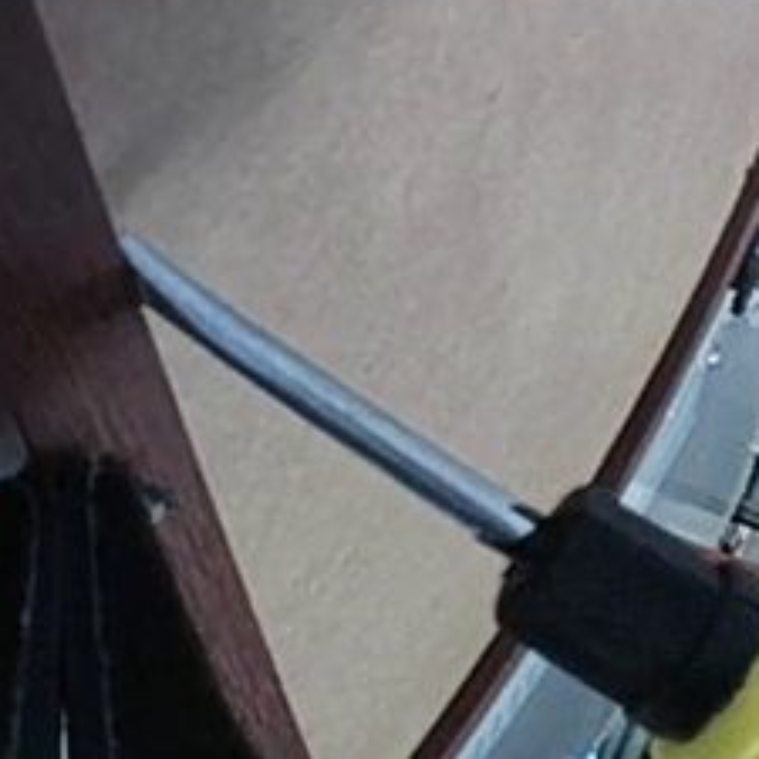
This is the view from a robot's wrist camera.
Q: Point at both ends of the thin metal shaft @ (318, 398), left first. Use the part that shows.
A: (112, 254) and (529, 537)
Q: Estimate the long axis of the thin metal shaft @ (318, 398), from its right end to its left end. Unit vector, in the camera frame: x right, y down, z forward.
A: [-0.82, -0.55, 0.13]
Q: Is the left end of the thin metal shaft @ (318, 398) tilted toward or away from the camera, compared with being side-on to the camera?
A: Away
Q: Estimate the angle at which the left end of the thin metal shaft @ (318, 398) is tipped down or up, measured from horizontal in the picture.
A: 34 deg up
